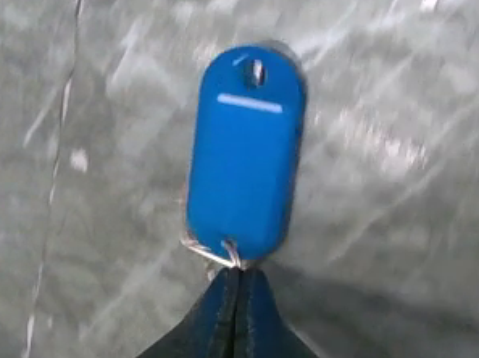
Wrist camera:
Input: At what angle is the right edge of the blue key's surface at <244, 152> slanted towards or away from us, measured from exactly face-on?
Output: 27° towards.
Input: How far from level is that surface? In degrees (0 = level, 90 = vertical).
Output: 7°.
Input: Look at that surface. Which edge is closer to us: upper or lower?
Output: Upper.
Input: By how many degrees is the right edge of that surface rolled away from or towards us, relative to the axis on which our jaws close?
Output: 24° towards.
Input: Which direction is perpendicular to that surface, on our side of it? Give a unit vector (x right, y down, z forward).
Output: x=-0.45, y=0.24, z=-0.86
